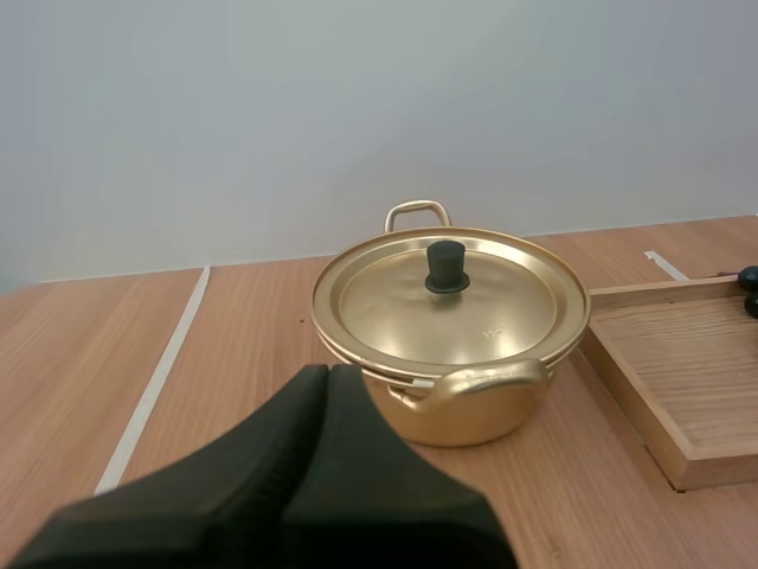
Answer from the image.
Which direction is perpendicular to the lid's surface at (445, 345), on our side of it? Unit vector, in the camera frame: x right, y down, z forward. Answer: (-0.07, -0.85, -0.53)
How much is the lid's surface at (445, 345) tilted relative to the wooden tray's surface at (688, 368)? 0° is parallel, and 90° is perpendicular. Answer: 0°.
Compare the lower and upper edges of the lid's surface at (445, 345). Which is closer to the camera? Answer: The lower edge.
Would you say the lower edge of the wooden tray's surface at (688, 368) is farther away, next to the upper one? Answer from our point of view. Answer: No.
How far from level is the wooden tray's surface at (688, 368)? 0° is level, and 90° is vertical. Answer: 1°.
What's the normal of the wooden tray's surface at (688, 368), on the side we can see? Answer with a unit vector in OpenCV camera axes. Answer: (-0.07, -0.85, -0.52)
